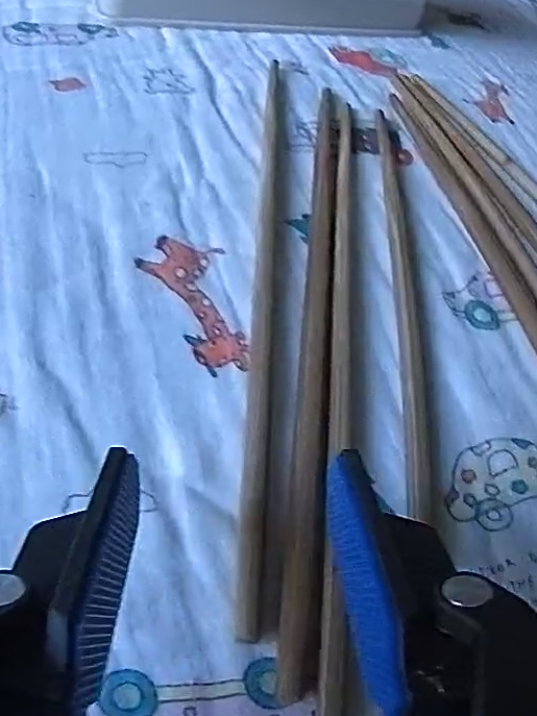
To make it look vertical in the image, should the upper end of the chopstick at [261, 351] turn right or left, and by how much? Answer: Turn it left by 3°.
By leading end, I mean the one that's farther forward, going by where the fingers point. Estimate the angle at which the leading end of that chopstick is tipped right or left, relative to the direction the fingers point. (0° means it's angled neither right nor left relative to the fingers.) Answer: Right by 5°.
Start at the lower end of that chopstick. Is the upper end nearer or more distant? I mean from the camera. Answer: More distant.
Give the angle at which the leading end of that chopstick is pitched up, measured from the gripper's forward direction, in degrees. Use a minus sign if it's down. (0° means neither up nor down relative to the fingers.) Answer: 36
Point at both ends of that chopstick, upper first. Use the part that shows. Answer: [273, 59] and [244, 641]
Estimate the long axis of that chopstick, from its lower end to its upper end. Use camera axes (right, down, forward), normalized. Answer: x=0.03, y=-0.83, z=0.56
